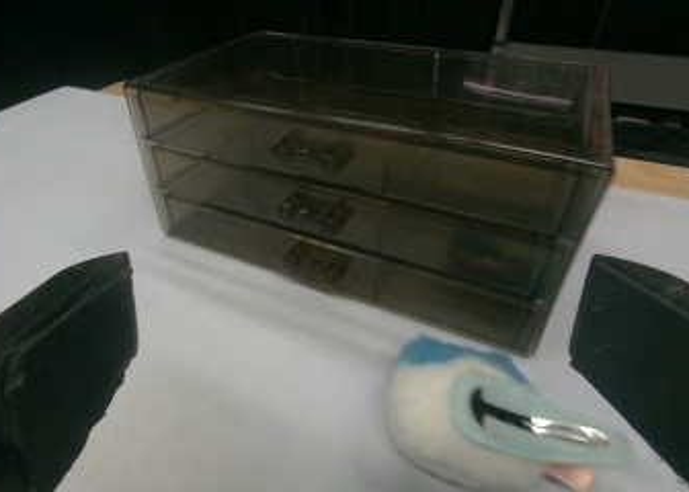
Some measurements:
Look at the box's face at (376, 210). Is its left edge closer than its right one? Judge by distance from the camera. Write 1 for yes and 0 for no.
0
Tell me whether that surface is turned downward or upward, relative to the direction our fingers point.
downward
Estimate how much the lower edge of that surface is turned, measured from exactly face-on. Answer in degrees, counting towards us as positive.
-30
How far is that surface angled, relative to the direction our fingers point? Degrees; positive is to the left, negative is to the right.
30
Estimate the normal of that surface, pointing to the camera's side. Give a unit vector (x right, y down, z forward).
(-0.41, 0.53, -0.74)
